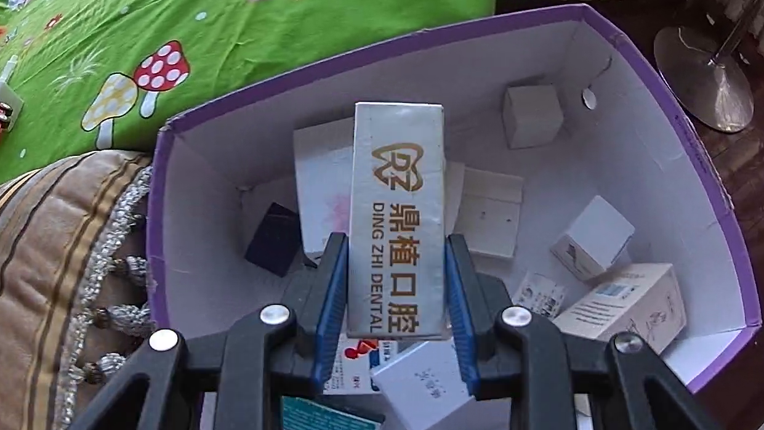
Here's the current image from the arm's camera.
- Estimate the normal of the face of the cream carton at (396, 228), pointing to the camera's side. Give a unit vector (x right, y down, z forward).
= x=-0.02, y=-0.15, z=-0.99
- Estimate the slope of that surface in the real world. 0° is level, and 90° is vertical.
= 12 degrees
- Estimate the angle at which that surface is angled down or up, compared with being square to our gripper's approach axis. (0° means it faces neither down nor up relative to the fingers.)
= 34 degrees up
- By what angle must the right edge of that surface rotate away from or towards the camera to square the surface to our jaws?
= turn it 1 degree towards the camera
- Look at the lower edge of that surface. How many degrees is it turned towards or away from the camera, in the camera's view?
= 6 degrees towards the camera
